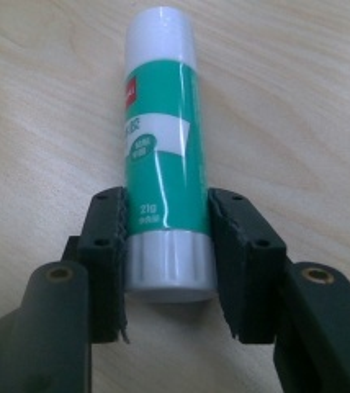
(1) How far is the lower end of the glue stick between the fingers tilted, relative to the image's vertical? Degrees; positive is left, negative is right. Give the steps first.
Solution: Ends: lower (174, 302); upper (159, 7)
Result: -3
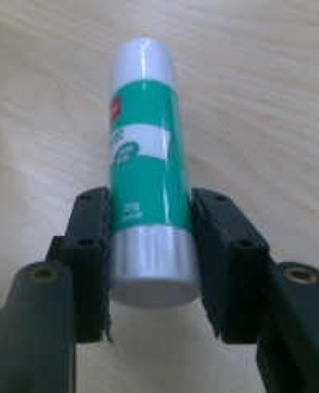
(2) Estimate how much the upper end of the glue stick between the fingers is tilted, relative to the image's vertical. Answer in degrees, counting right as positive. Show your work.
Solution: Ends: upper (145, 38); lower (154, 307)
Result: -2
